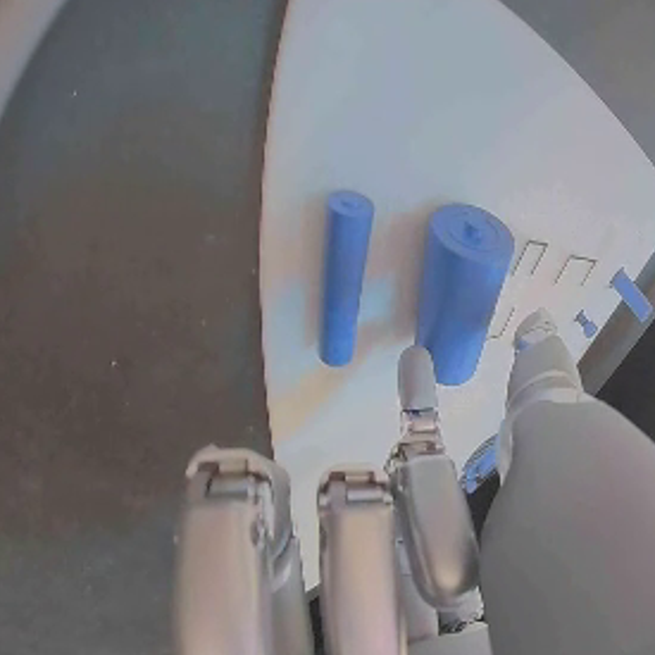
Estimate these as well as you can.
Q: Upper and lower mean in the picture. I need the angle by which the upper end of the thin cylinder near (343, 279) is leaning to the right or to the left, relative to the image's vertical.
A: 5° right
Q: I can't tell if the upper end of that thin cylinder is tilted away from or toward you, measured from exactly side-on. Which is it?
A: toward
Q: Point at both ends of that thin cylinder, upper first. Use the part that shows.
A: (353, 191) and (337, 366)
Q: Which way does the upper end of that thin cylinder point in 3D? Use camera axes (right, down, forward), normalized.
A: (0.03, -0.77, -0.64)
